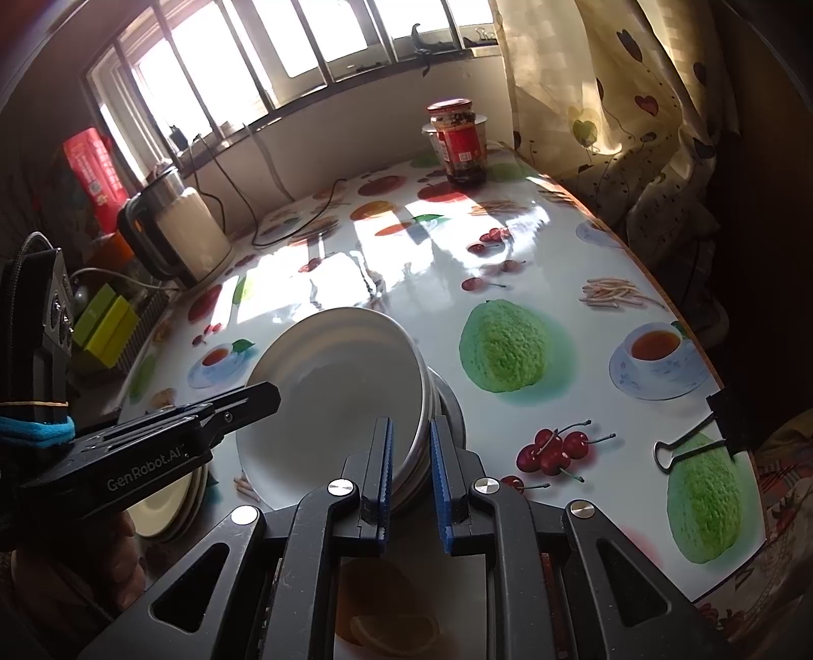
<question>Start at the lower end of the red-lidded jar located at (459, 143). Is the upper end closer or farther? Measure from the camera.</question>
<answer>closer</answer>
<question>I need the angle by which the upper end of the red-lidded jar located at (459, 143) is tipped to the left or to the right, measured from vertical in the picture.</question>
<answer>13° to the left</answer>
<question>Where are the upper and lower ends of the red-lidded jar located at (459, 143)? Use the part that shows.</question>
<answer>(448, 100) and (468, 186)</answer>
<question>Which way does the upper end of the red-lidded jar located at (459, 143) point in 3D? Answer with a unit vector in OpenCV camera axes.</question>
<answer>[-0.27, -0.65, -0.71]</answer>
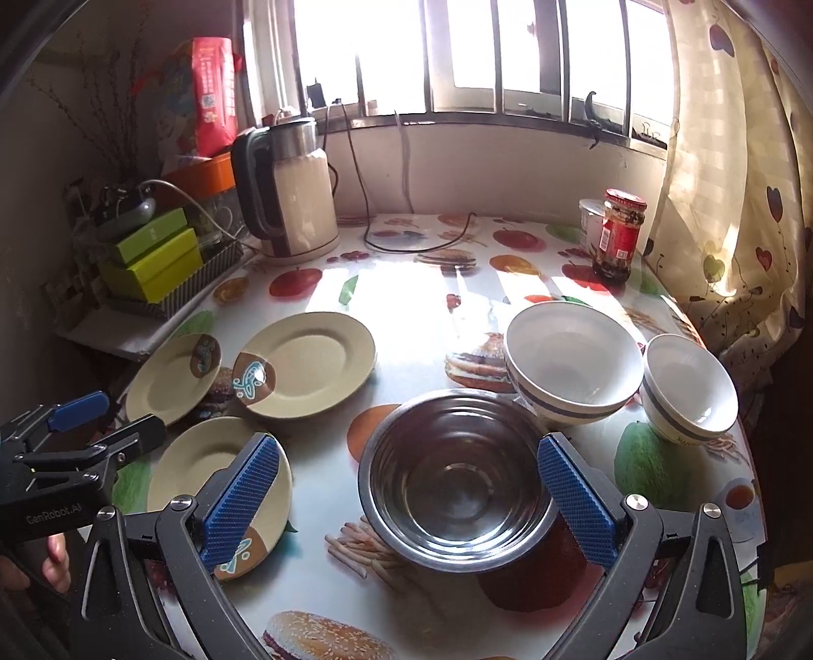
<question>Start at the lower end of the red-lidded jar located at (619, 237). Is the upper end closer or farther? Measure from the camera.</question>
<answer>closer</answer>
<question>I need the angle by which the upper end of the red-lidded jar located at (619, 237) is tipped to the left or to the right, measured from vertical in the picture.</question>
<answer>10° to the right</answer>
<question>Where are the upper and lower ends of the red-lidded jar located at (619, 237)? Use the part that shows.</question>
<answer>(626, 192) and (610, 281)</answer>
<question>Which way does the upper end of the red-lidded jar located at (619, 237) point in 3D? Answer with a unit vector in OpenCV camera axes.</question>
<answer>[-0.10, -0.80, -0.60]</answer>
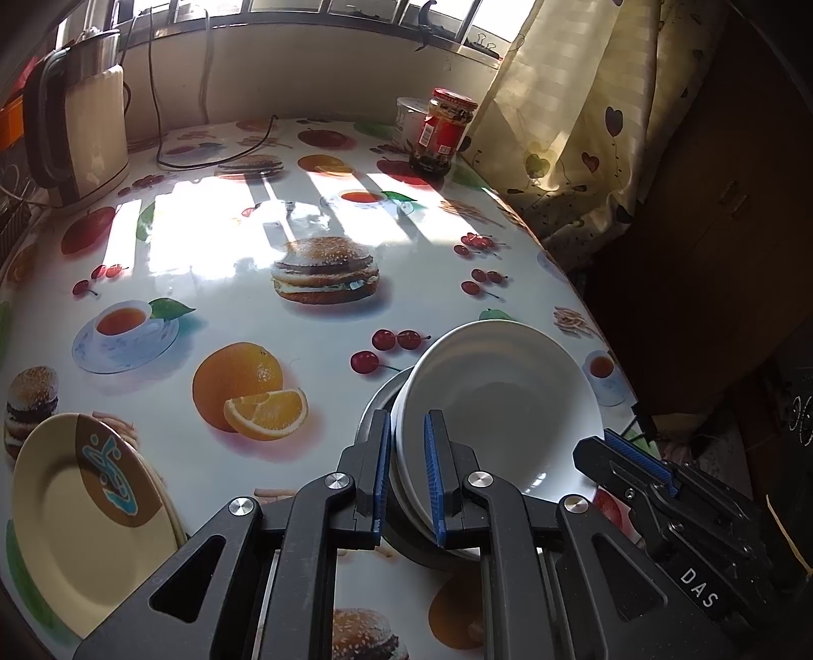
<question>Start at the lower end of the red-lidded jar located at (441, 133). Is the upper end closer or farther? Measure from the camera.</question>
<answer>closer</answer>
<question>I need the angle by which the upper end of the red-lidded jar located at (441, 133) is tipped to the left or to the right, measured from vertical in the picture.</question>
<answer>22° to the right</answer>
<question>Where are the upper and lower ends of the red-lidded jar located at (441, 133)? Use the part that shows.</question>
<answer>(457, 93) and (425, 173)</answer>
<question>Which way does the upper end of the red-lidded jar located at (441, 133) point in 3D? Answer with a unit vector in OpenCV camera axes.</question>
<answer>[0.29, -0.58, -0.76]</answer>
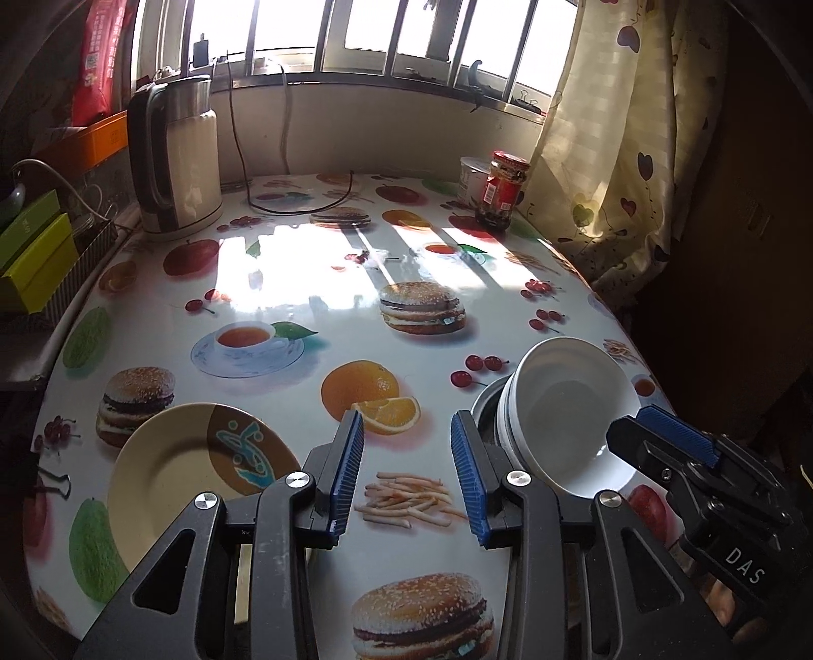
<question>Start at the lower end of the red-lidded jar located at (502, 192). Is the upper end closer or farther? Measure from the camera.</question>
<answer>closer</answer>
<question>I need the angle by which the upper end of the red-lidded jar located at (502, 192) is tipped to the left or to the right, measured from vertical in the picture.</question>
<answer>20° to the right</answer>
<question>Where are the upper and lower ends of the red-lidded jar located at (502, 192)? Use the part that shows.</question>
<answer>(514, 155) and (488, 228)</answer>
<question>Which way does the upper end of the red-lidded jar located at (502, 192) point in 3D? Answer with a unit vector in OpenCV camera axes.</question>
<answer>[0.18, -0.68, -0.71]</answer>
